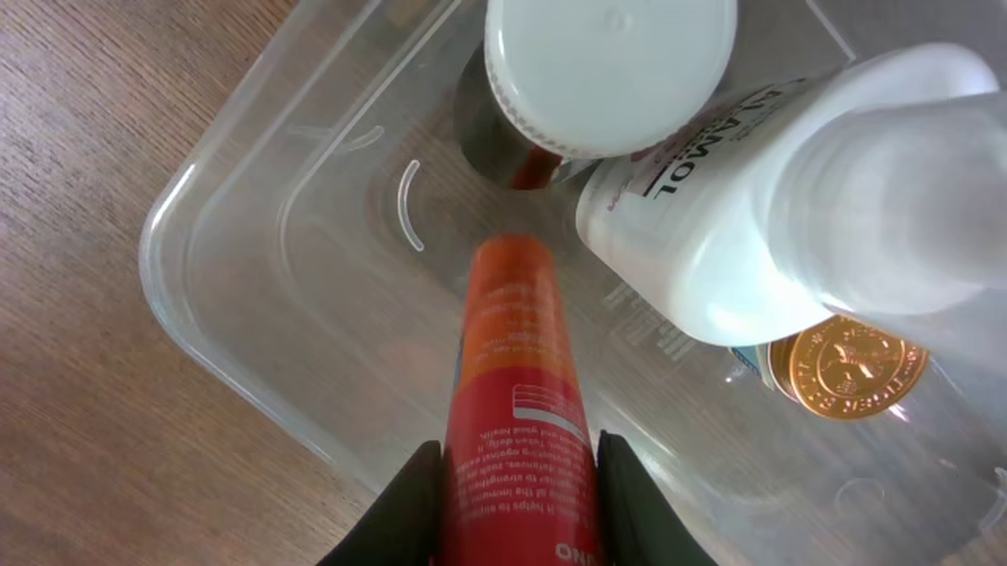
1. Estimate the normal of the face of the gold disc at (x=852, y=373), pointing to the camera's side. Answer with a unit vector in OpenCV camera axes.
(0.01, 0.30, -0.95)
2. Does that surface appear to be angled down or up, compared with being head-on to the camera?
down
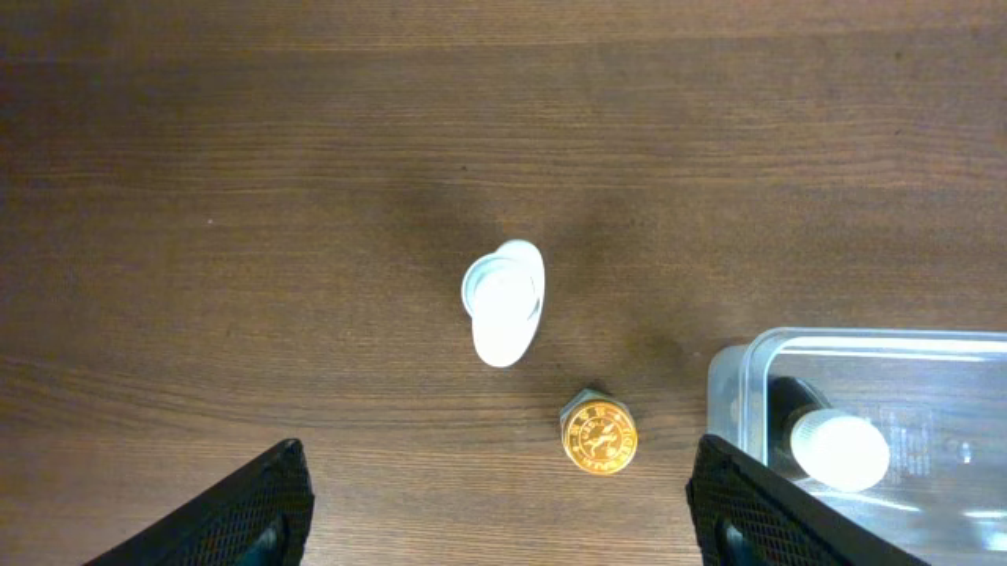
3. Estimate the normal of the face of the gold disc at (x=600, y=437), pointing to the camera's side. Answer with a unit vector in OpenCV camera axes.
(-0.08, -0.11, -0.99)
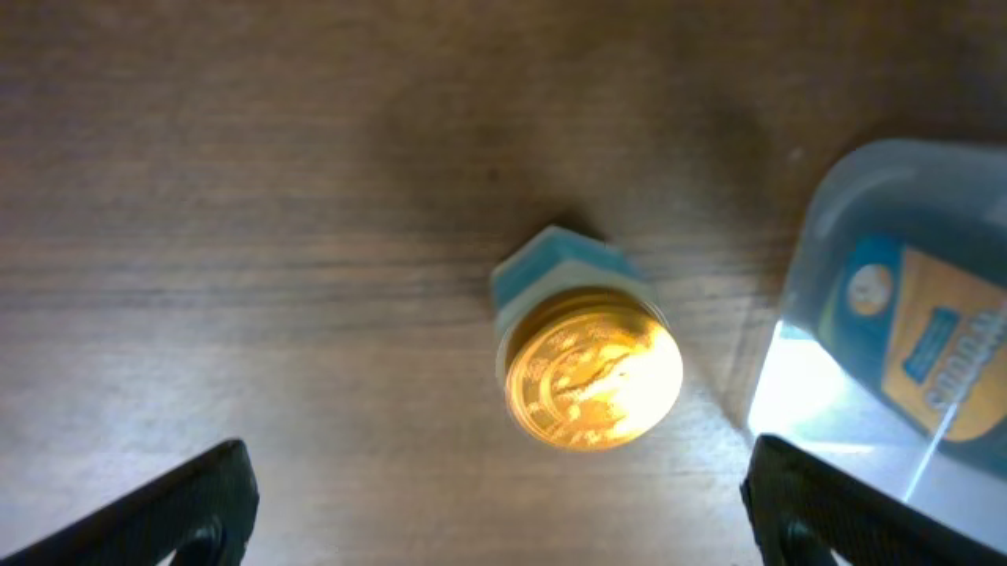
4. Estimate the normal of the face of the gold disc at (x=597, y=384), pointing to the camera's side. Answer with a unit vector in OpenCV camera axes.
(0.06, 0.38, -0.92)
